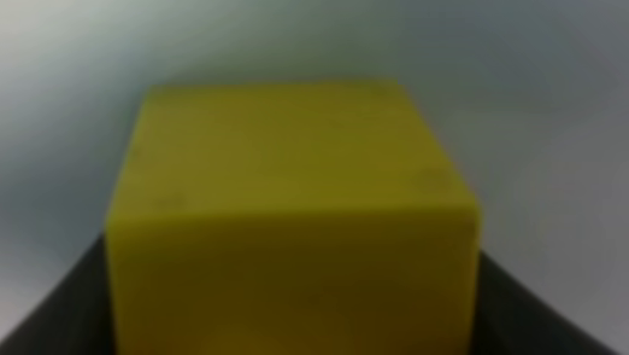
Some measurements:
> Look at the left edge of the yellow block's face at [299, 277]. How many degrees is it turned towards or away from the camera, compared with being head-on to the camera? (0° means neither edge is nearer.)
Towards by 9 degrees.
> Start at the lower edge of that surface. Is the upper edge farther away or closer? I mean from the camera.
Closer.
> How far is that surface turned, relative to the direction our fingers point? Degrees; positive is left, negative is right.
-2
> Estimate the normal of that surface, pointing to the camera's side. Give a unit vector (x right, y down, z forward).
x=0.16, y=0.39, z=-0.91
